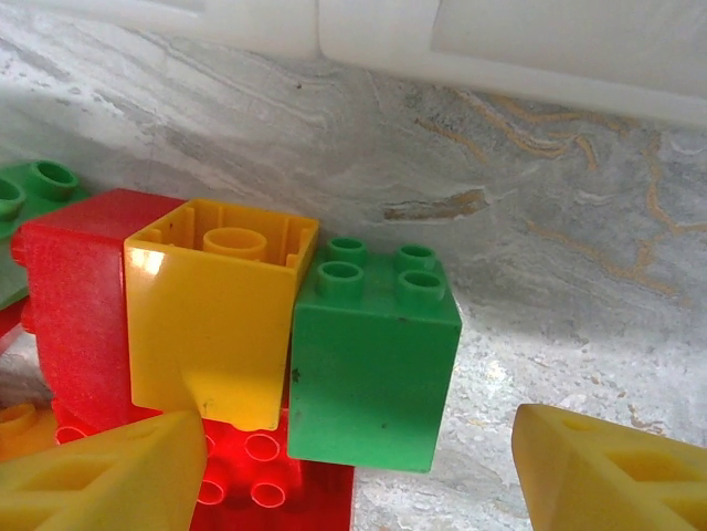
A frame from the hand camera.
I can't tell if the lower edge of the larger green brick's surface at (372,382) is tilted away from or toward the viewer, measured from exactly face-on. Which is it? away
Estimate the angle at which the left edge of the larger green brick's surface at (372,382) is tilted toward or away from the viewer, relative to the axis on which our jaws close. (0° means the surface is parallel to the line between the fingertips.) away by 4°
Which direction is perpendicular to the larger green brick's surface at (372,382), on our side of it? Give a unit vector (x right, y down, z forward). x=-0.06, y=0.37, z=-0.93
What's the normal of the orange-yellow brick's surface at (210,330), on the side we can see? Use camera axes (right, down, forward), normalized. x=-0.06, y=0.38, z=-0.92
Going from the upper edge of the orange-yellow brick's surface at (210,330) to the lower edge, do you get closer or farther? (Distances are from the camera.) farther
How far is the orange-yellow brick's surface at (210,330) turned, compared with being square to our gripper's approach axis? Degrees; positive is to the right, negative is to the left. -4
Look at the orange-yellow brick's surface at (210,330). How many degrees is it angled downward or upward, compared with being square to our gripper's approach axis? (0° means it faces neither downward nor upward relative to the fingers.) up by 3°
